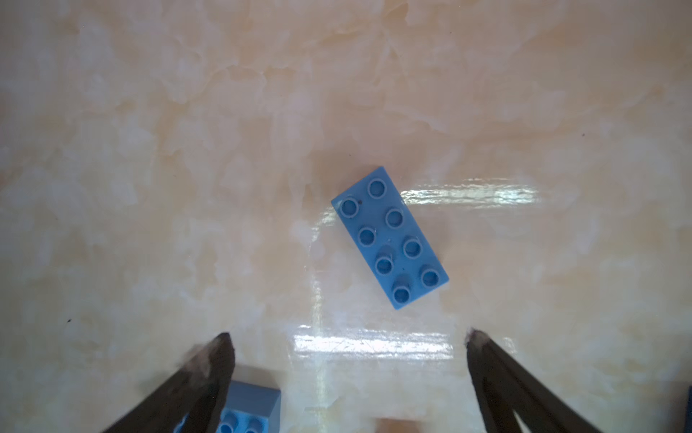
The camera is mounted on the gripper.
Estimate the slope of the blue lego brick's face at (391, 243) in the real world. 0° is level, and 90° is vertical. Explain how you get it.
Normal (right, down, forward): (-0.11, 0.06, -0.99)
Up: (-0.12, 0.13, -0.98)
Result: 4 degrees

